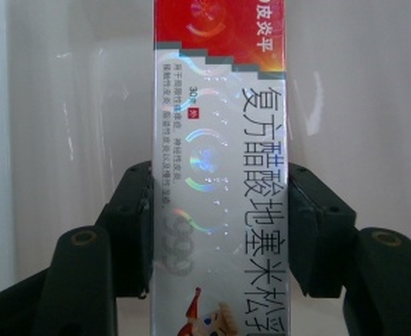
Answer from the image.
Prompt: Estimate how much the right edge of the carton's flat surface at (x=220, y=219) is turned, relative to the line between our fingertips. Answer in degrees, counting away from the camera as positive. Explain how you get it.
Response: Normal (right, down, forward): x=0.01, y=-0.09, z=-1.00
Line between the fingertips: x=1.00, y=0.01, z=0.06
Result: -3

